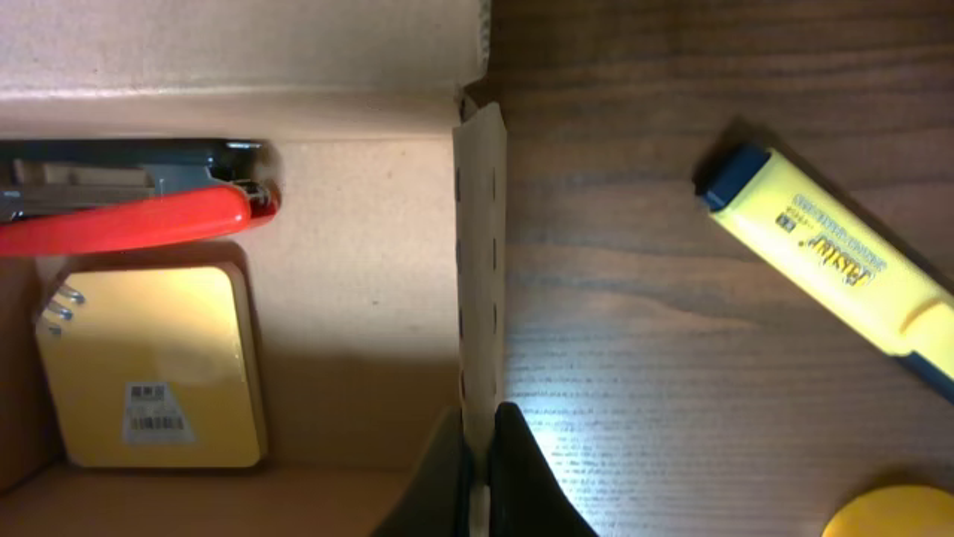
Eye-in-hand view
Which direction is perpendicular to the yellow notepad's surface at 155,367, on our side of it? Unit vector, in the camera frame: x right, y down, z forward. (-0.05, 0.21, -0.98)
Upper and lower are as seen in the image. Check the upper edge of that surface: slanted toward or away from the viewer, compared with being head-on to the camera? Toward
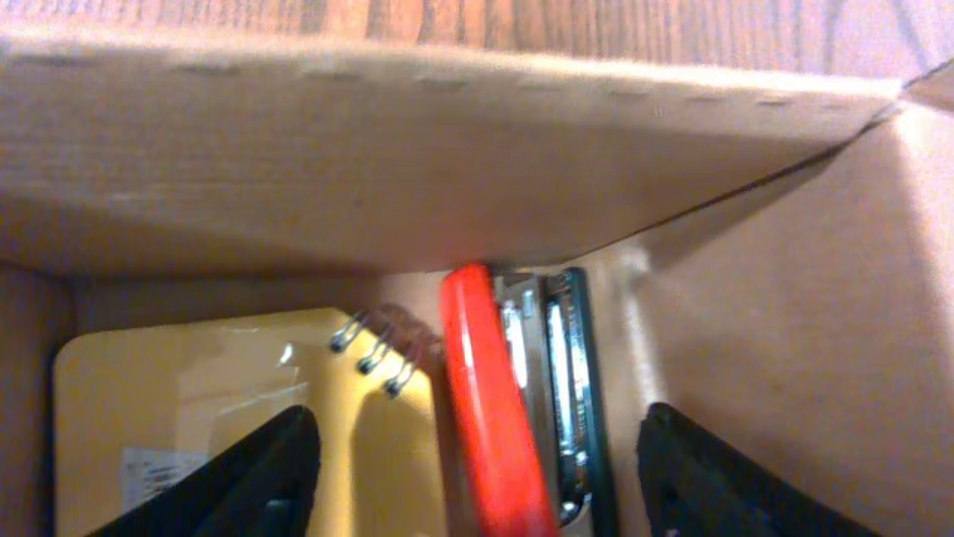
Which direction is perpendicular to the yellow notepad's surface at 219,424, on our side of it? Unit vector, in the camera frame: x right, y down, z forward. (0.27, -0.19, -0.94)
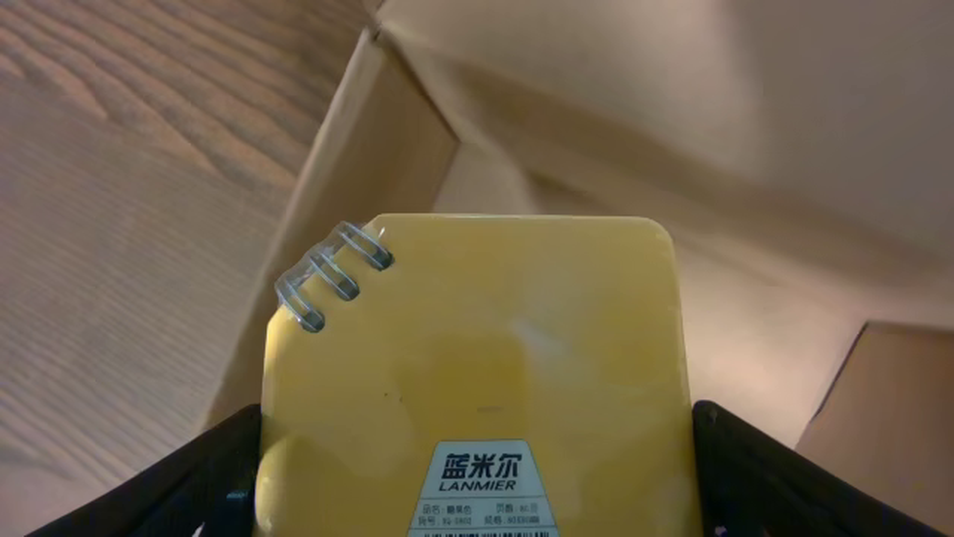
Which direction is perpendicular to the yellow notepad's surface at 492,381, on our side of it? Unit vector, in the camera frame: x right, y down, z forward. (0.02, -0.26, -0.97)
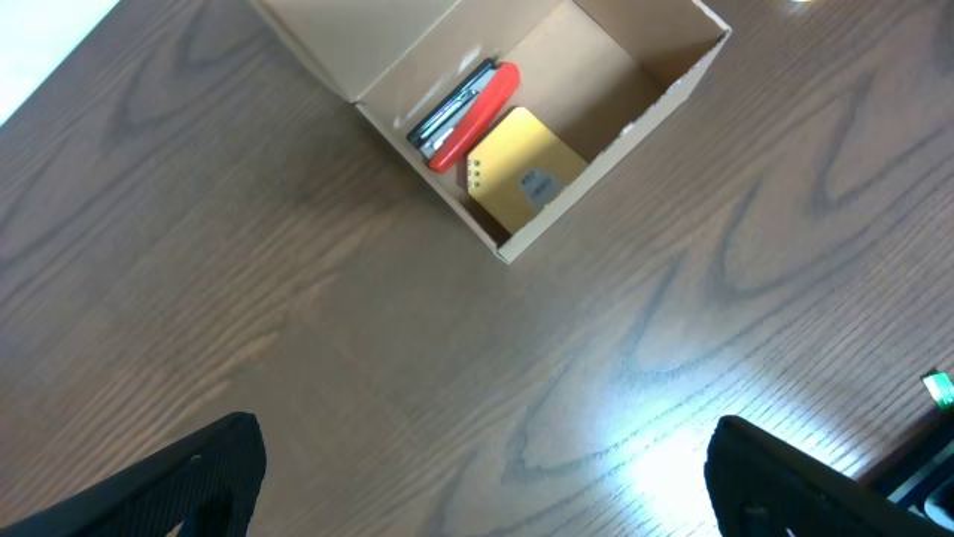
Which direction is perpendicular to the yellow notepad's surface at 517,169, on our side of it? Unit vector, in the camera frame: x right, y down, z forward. (-0.12, -0.08, -0.99)
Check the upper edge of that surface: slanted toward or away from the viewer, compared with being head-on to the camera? Away
